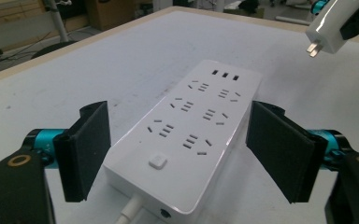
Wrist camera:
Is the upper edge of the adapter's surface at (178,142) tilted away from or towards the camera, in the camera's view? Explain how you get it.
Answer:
Normal (right, down, forward): x=0.04, y=-0.76, z=-0.65
Result: Away.
